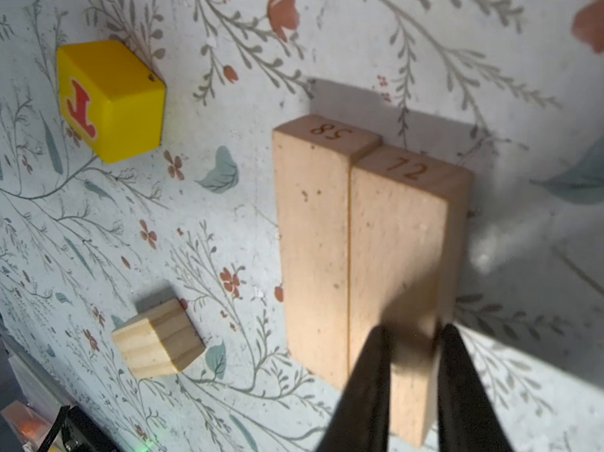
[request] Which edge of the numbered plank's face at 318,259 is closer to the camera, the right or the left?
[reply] the right edge
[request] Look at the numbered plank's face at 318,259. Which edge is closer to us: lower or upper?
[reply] the upper edge
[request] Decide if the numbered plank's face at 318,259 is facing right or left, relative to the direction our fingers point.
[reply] left
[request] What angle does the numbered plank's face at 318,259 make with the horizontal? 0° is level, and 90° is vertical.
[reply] 1 degree
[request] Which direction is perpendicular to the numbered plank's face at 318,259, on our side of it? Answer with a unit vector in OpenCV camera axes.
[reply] x=-0.68, y=0.45, z=-0.58
